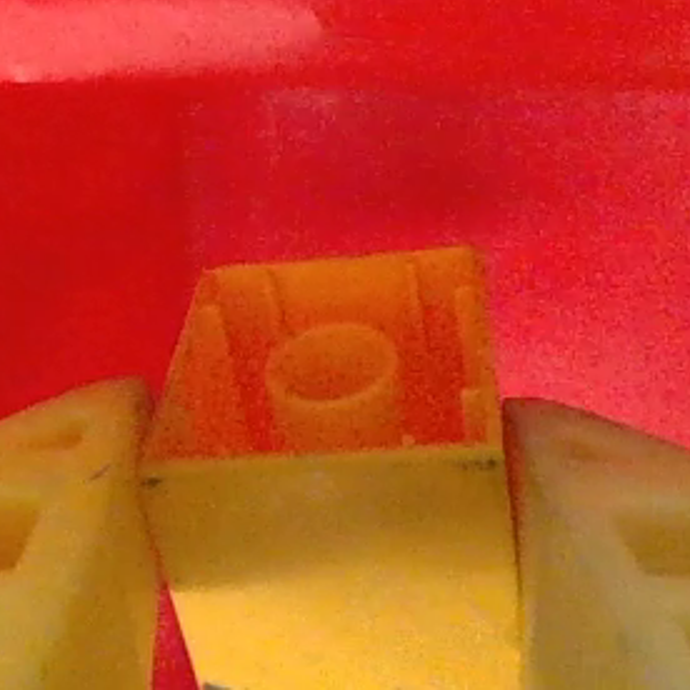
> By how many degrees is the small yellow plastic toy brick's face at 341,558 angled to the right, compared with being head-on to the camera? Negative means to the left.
-6
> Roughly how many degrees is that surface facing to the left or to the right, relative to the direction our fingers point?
4° left.
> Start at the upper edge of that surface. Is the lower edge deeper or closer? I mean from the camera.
Deeper.
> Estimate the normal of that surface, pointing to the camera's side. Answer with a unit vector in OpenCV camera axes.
[-0.06, 0.59, -0.81]
